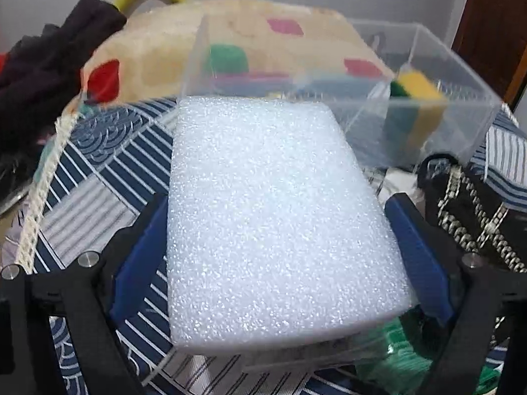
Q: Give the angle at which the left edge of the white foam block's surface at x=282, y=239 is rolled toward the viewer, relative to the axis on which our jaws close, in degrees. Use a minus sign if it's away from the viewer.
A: 6
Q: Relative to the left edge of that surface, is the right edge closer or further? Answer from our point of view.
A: further
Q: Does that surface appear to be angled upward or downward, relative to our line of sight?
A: up
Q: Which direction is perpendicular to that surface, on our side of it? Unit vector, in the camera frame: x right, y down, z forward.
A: x=0.08, y=-0.61, z=-0.79
